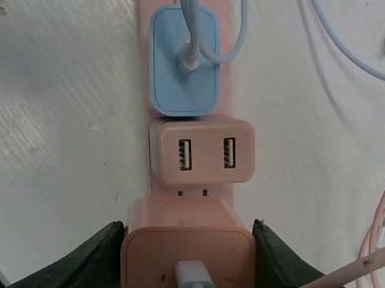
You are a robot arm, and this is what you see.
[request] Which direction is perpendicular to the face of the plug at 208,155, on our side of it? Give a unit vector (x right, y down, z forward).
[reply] x=0.15, y=0.08, z=-0.99
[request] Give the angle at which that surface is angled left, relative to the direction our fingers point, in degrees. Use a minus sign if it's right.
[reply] -14
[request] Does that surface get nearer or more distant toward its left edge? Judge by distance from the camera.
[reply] nearer
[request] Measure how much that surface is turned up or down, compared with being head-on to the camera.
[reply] down by 6°
